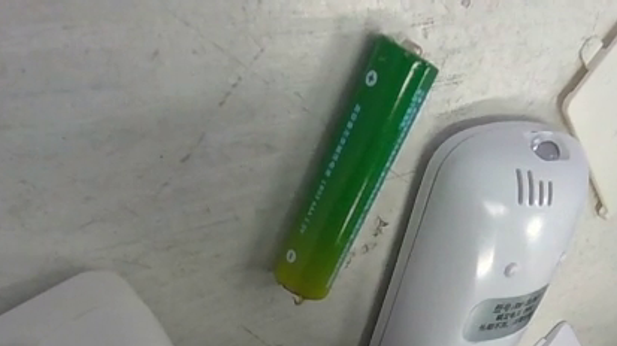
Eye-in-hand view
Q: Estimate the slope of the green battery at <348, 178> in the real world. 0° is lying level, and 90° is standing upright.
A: 1 degree
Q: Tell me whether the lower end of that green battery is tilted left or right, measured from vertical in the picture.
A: left
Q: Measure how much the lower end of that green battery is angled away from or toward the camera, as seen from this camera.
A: away from the camera by 11 degrees
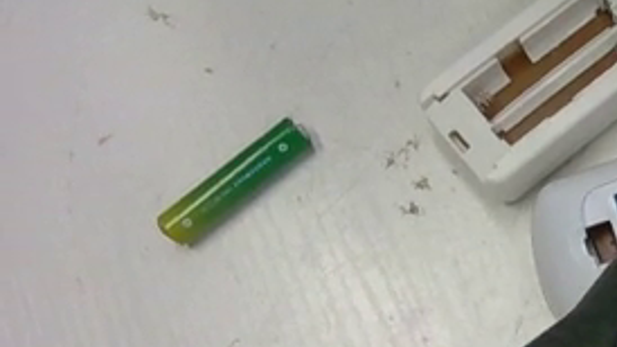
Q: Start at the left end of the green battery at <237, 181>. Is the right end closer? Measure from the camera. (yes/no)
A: yes
